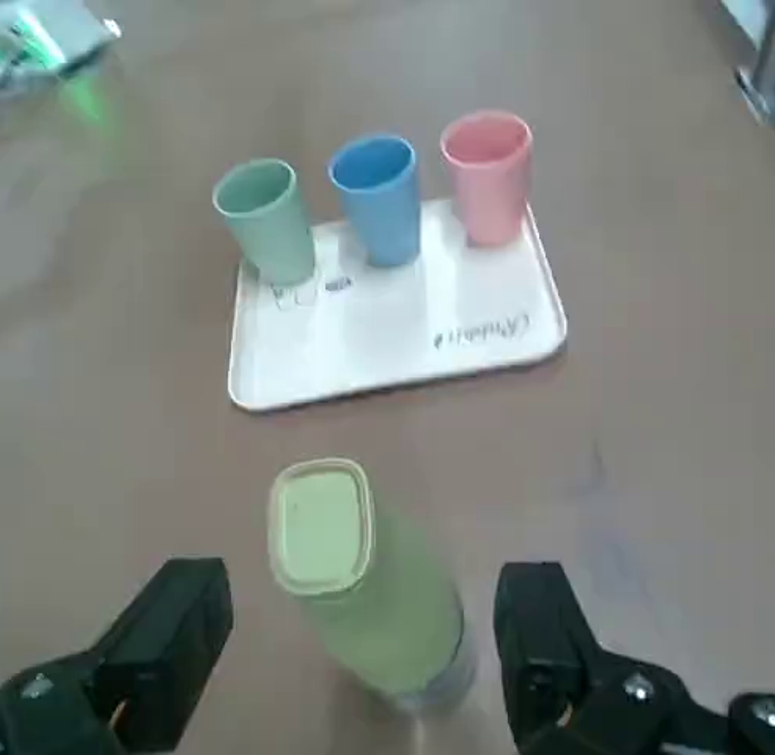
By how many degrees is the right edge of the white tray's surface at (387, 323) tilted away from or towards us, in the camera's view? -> 16° towards us
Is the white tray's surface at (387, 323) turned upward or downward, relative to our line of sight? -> Upward
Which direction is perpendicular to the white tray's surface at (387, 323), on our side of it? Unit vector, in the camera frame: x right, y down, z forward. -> (-0.21, -0.56, -0.80)
